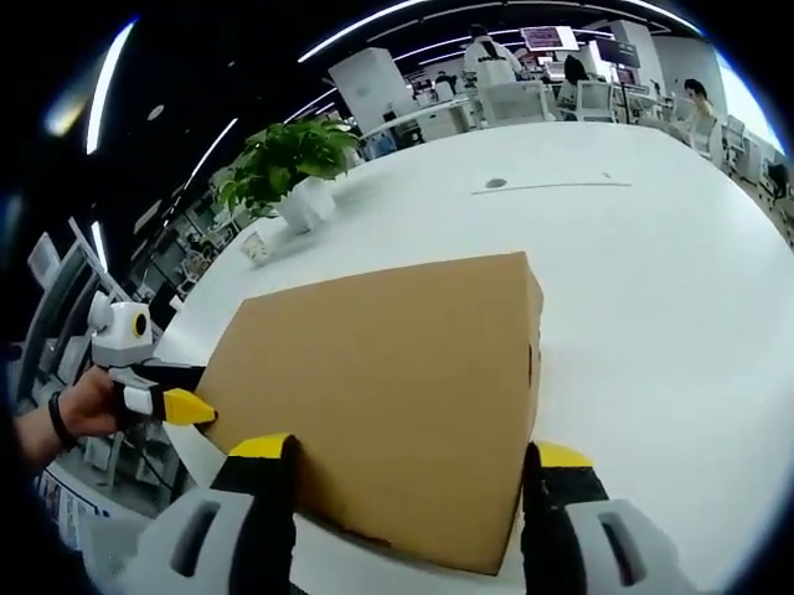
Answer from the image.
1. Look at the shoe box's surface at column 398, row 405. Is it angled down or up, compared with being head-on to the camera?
up
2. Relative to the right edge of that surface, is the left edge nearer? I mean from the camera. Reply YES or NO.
NO
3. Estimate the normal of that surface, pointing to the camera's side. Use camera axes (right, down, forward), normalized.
(-0.39, -0.68, -0.62)
